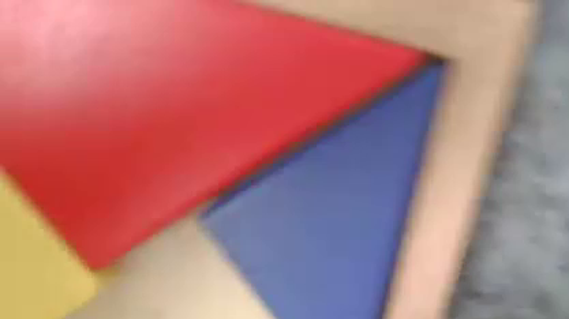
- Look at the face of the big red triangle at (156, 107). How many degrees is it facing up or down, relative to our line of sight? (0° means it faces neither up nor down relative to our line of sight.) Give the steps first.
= Normal (right, down, forward): [-0.20, 0.18, -0.96]
Result: 7° down
